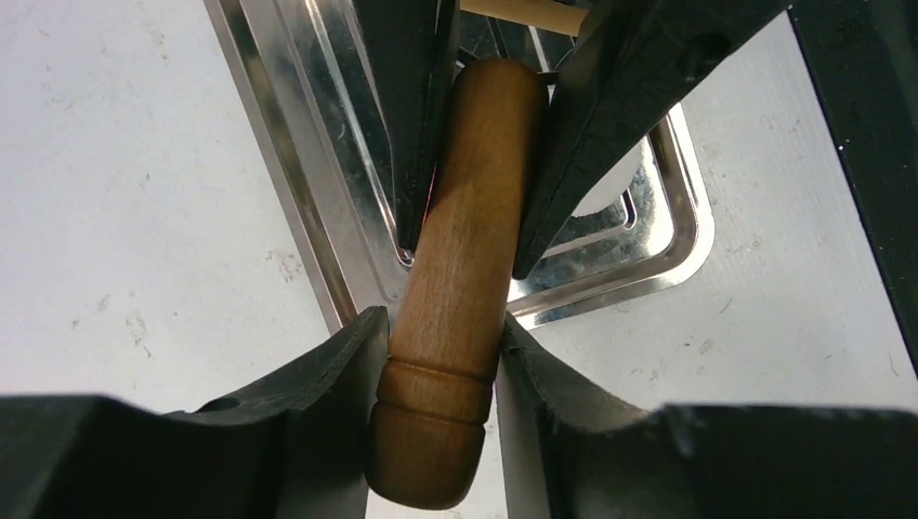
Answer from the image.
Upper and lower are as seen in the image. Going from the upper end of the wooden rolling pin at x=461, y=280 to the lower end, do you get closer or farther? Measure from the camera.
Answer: Closer
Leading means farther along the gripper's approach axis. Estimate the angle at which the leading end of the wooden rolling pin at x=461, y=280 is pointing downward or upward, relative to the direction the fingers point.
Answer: Up by 28°
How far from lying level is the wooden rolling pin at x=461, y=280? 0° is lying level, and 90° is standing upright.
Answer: 21°
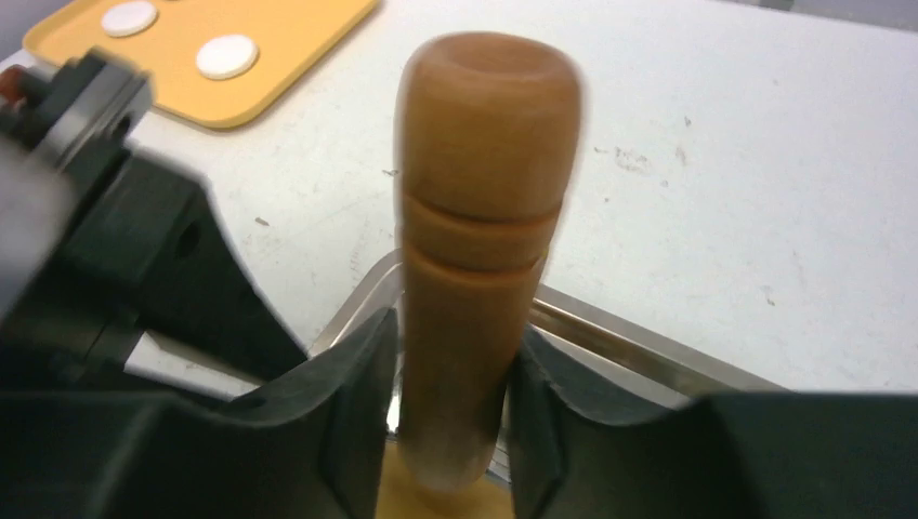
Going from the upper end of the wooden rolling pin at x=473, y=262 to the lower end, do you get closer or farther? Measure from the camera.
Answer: Farther
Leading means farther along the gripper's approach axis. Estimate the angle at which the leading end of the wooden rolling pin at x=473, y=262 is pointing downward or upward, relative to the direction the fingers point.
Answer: Up by 75°
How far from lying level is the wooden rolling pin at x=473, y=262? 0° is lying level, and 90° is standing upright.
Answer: 66°
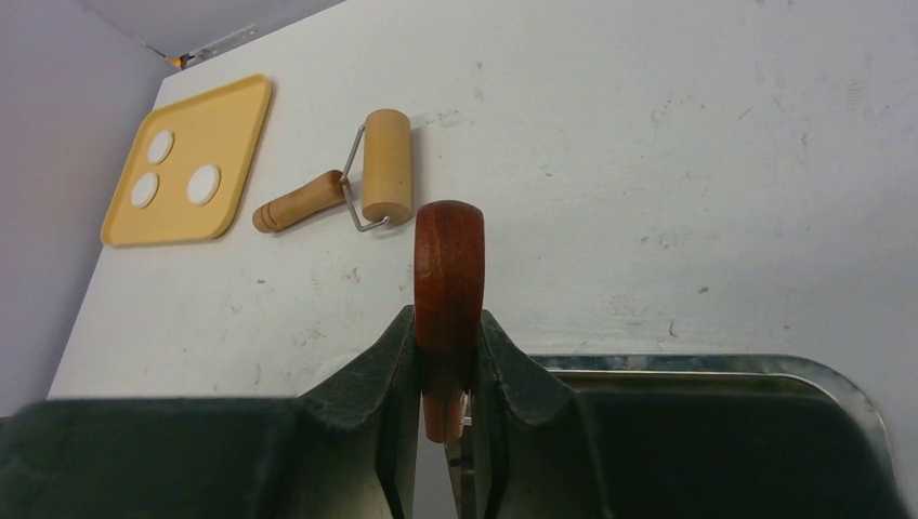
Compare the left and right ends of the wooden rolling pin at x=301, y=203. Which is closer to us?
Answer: Right
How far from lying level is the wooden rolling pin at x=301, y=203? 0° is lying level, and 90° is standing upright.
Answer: 4°
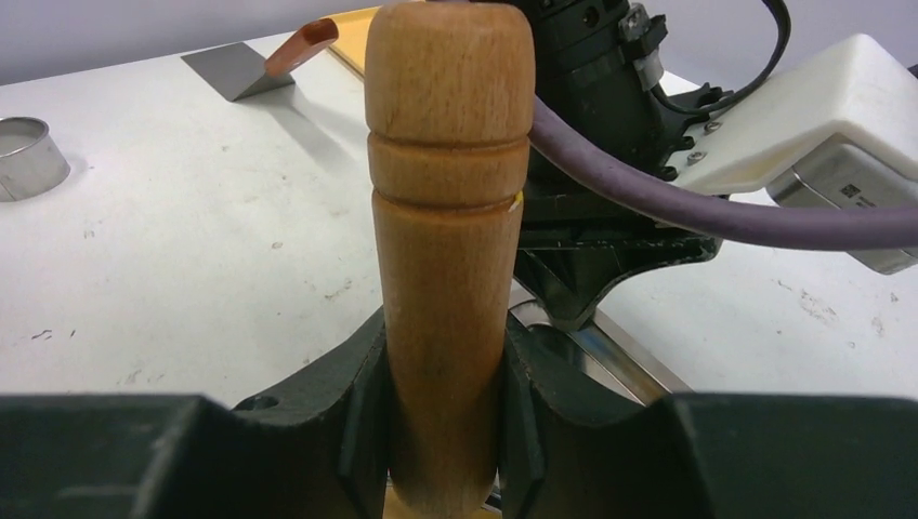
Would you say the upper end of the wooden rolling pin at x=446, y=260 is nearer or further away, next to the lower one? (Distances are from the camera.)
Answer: Nearer
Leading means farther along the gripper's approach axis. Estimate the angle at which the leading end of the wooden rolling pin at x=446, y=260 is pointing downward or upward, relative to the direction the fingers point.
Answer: Up by 67°
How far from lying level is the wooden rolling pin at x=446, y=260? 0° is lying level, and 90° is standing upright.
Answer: 72°
